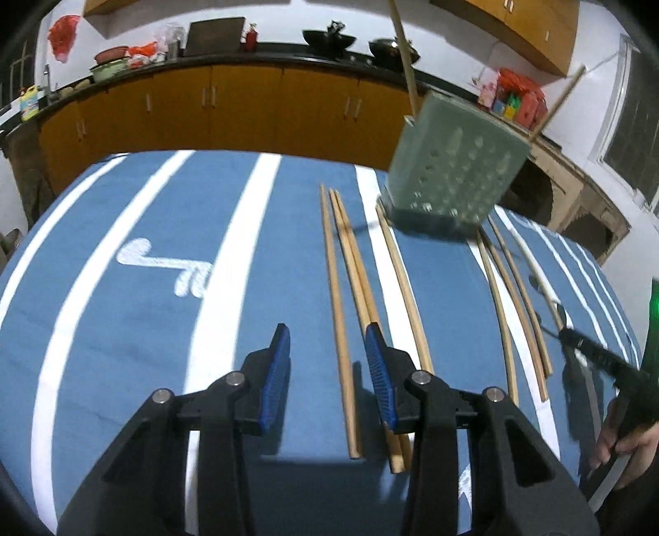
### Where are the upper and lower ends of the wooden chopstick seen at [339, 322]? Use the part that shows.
[321, 185] and [355, 458]

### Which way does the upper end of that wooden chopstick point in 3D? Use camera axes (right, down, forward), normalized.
x=-0.09, y=-0.75, z=0.66

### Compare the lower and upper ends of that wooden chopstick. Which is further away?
Upper.

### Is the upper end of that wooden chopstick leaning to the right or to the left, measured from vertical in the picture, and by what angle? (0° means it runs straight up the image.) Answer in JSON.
{"direction": "left", "degrees": 7}

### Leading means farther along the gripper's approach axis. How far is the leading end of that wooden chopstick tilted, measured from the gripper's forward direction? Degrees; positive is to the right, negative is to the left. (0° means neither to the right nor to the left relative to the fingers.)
-6

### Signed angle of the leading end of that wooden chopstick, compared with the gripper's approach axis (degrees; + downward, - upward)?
-33

